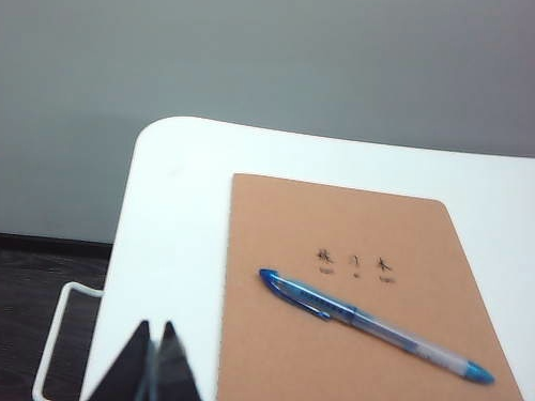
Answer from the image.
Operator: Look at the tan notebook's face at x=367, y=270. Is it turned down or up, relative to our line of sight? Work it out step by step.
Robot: Normal (right, down, forward): [0.17, -0.72, -0.67]
Result: Up.
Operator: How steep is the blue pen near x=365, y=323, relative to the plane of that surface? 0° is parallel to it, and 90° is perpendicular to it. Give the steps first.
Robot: Ends: left x=257, y=275; right x=494, y=379
Axis, right to left (right, down, forward): [-0.93, -0.36, 0.12]
Other normal: [0.17, -0.72, -0.67]
Result: 1°.
